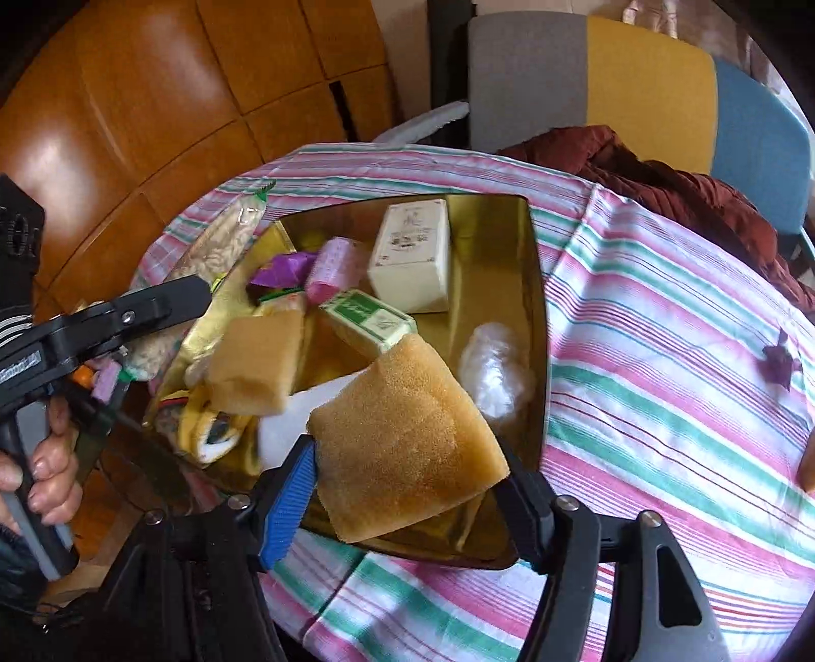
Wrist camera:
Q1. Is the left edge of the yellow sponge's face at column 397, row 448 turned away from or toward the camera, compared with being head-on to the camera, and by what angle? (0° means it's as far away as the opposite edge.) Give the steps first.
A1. Normal (right, down, forward): (-0.39, -0.28, -0.88)
Result: 25° away from the camera

